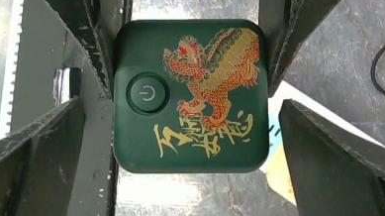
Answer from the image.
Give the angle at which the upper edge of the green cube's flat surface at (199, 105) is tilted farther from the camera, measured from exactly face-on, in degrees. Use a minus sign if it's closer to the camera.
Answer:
0
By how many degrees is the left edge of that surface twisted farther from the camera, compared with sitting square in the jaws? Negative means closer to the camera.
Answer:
0
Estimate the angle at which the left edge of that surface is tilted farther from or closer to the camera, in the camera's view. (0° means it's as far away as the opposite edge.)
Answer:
closer by 2°
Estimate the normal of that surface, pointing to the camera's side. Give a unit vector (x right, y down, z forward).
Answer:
(0.01, 0.00, -1.00)
